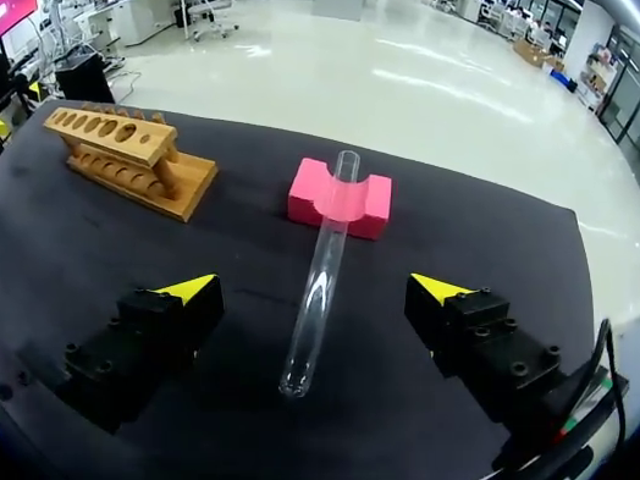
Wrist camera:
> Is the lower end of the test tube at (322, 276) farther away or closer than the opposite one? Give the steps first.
Ends: lower (293, 399); upper (347, 150)
Axis, upper to lower (right, down, forward): [-0.21, 0.95, -0.25]
Result: closer
